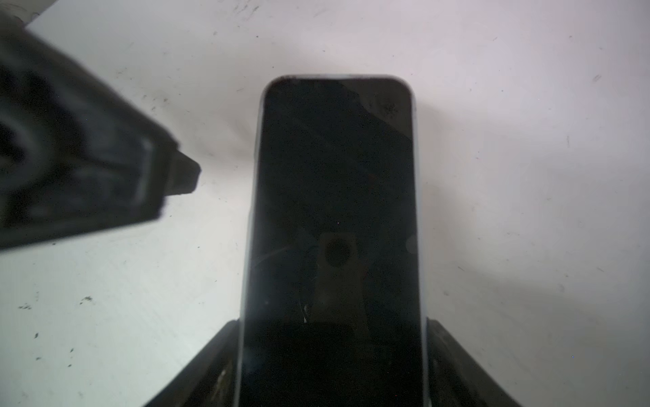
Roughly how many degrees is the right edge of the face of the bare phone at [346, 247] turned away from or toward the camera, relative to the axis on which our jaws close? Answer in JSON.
{"direction": "toward", "degrees": 2}
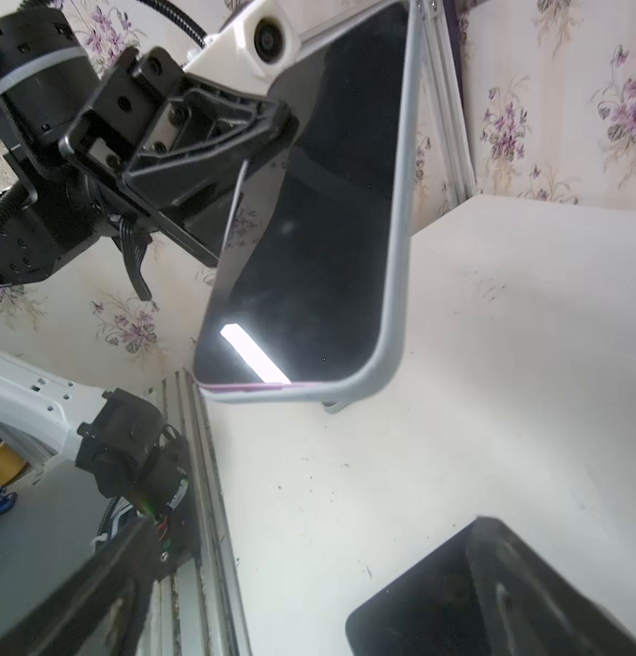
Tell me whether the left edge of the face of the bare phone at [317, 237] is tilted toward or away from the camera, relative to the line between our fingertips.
away
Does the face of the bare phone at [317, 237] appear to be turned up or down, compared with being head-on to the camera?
up
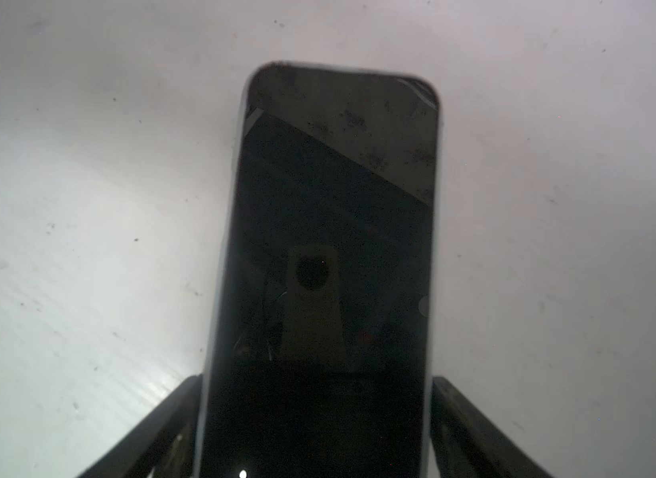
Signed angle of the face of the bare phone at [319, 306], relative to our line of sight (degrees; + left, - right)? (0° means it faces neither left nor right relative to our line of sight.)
-2
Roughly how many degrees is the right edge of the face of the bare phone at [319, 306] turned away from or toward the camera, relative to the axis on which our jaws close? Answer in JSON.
{"direction": "none", "degrees": 0}
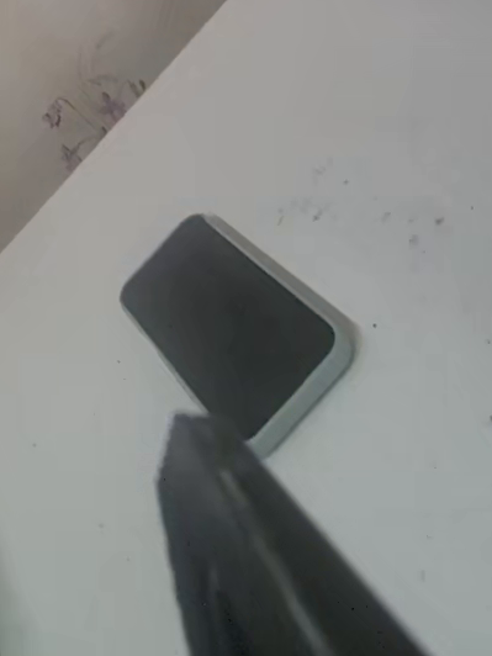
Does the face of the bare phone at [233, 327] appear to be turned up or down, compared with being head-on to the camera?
up
